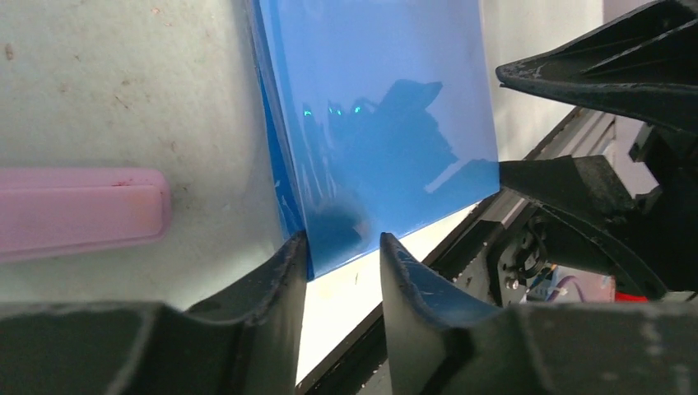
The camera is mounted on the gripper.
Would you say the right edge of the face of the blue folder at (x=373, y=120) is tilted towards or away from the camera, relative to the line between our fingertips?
away from the camera
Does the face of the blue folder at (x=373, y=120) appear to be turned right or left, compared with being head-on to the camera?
right
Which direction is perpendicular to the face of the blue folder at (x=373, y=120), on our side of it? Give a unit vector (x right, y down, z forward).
[0.62, 0.01, -0.78]
